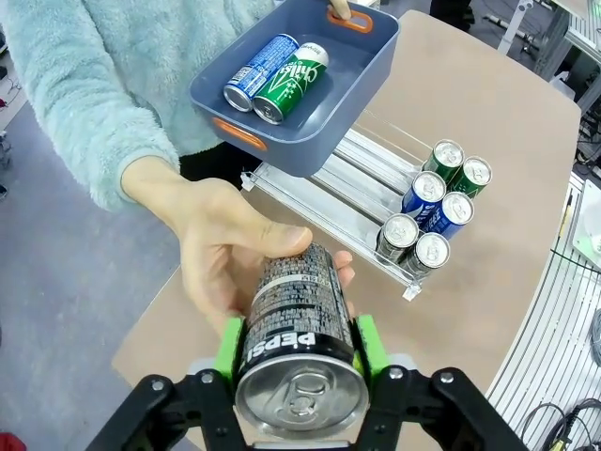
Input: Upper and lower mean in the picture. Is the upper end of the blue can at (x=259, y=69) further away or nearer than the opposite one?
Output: further away
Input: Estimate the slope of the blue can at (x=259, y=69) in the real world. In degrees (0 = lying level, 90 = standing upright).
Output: 1 degree
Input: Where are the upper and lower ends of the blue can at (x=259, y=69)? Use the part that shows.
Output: (x=291, y=36) and (x=228, y=103)
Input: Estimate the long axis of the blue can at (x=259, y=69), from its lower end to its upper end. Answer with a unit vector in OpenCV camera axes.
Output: [0.52, -0.82, 0.25]
